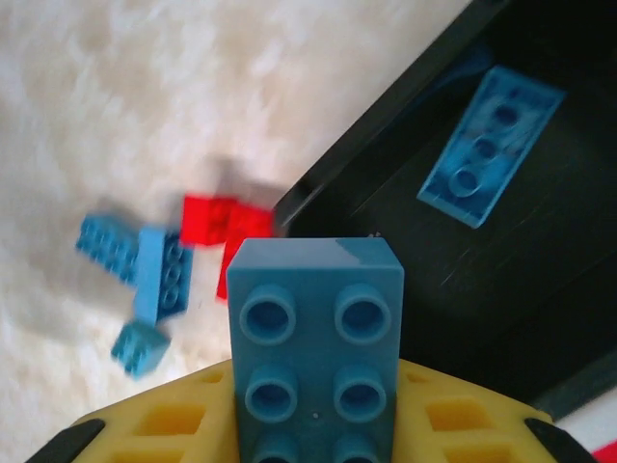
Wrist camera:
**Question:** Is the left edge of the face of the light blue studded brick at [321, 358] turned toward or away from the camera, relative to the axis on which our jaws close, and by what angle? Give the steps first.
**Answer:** Normal (right, down, forward): [-0.02, 0.18, -0.98]
Line between the fingertips: [1.00, 0.00, 0.00]
Result: 2 degrees away.

